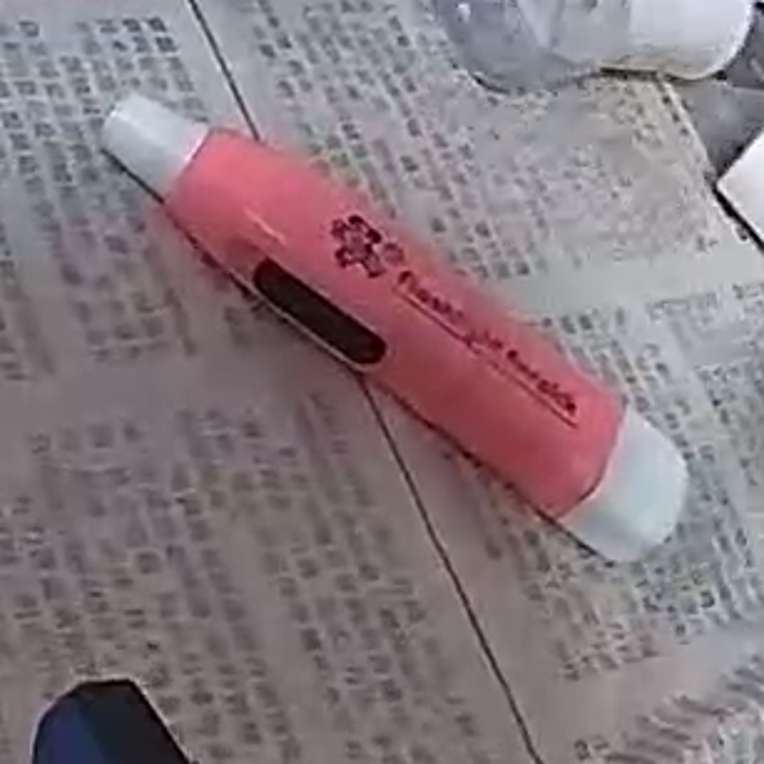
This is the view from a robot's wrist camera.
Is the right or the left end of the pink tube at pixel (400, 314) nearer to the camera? left
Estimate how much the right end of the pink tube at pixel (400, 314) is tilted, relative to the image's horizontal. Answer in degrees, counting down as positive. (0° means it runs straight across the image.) 37
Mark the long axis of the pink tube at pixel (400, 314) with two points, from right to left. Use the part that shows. (672, 534) and (113, 108)
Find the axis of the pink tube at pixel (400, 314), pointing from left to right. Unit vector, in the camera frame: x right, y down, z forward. x=0.80, y=0.58, z=0.17
